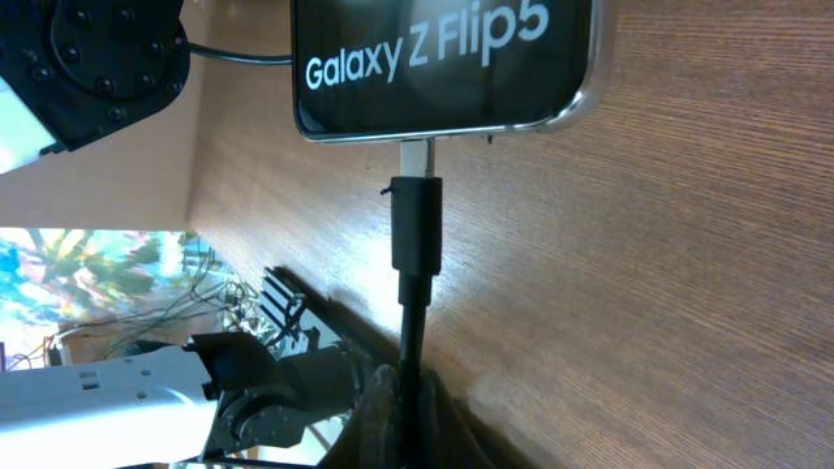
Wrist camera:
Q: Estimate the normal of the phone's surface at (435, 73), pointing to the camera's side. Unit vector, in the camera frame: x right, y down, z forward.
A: [-0.66, 0.10, -0.75]
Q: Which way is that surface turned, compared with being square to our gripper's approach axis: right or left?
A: Left.
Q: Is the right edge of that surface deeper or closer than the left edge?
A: Closer.
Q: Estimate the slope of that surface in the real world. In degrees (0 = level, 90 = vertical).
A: 6 degrees.
